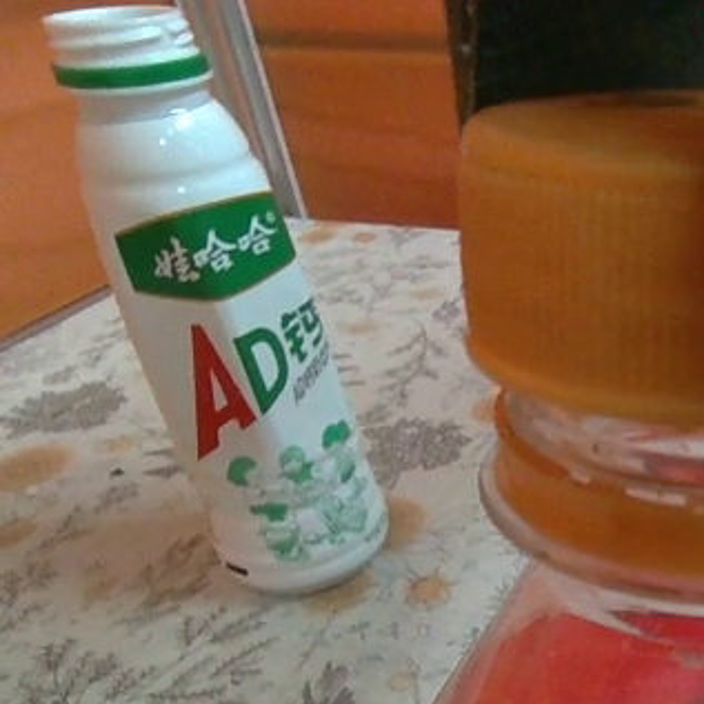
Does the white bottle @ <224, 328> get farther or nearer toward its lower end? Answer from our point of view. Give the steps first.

Ends: lower <324, 585>; upper <97, 8>
Axis, upper to lower (right, down, forward): [0.24, 0.91, 0.33]
Result: farther

